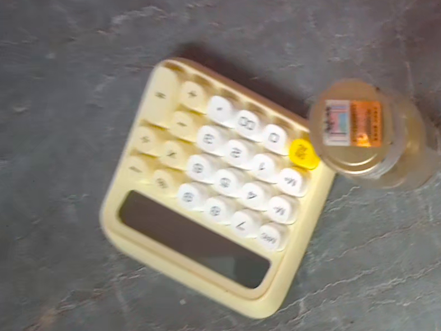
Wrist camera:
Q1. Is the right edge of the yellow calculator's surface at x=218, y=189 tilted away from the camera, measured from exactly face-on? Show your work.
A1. Normal (right, down, forward): x=-0.61, y=-0.03, z=-0.79
Result: No.

